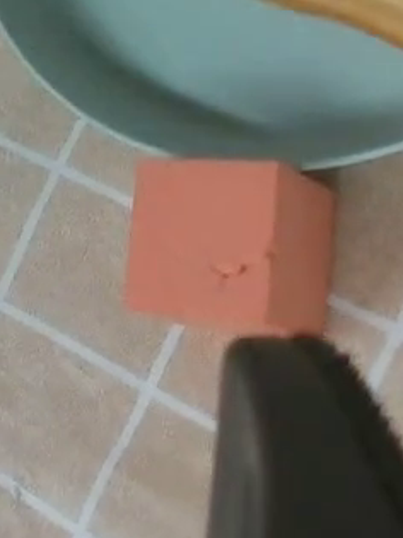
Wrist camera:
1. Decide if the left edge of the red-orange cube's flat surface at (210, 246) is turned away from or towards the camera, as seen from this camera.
Away
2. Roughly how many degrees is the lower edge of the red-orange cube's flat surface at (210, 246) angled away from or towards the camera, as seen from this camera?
10° towards
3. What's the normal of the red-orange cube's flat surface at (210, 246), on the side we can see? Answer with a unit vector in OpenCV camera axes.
x=-0.44, y=-0.15, z=-0.89
